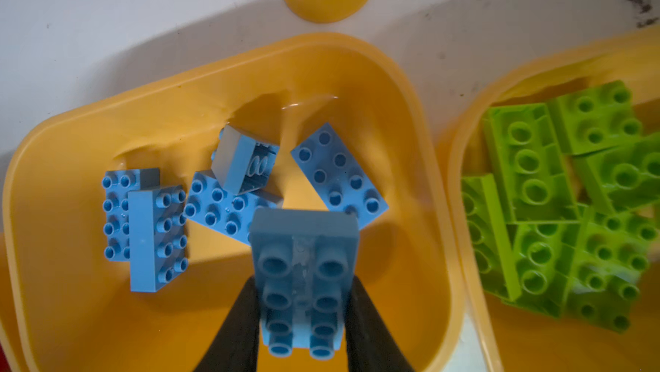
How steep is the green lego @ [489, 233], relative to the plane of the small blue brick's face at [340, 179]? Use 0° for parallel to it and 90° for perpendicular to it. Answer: 3°
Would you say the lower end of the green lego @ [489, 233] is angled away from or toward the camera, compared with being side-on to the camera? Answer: Away
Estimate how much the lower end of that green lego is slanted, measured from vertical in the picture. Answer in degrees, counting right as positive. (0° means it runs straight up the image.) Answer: 11
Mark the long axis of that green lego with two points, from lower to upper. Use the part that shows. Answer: [503, 299] and [477, 175]
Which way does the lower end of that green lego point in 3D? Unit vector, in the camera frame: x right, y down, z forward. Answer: (0.20, 0.97, 0.16)
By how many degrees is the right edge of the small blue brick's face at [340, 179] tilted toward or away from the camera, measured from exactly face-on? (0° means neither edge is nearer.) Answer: Toward by 2°
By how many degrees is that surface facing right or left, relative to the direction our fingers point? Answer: Left by 13°
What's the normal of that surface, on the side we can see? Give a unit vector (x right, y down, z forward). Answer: (-0.08, 0.13, -0.99)
